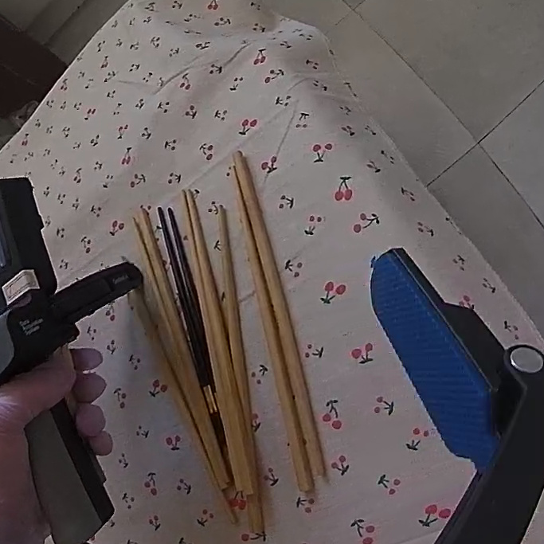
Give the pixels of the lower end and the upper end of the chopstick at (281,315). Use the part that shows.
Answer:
(320,477) and (237,151)
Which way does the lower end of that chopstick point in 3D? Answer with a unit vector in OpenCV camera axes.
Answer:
(0.25, 0.91, -0.35)
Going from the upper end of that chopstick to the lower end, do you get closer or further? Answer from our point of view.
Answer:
closer
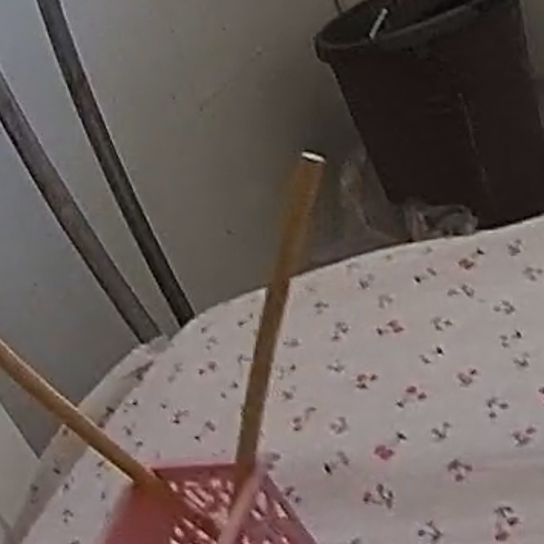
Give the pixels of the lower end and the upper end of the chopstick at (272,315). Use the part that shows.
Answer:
(242,479) and (315,152)
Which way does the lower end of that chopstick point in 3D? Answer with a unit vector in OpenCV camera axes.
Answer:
(-0.23, 0.94, 0.26)
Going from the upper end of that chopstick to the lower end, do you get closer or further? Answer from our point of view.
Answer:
further
